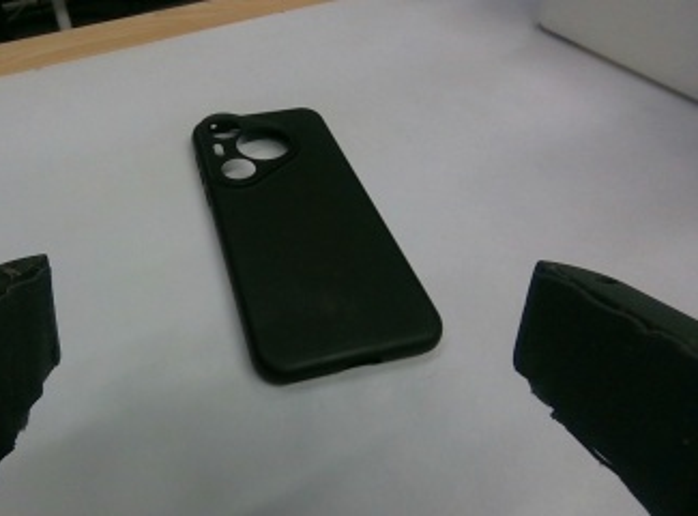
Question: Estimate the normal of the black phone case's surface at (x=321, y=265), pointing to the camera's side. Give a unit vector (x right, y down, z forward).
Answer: (0.17, -0.63, -0.76)

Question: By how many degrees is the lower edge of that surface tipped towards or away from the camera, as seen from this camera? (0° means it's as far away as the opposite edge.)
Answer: Towards the camera by 39 degrees.

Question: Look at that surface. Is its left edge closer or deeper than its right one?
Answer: Closer.

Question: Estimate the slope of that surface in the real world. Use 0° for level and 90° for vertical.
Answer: 1 degree.

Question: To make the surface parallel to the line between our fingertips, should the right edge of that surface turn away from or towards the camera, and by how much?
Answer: 0 degrees.

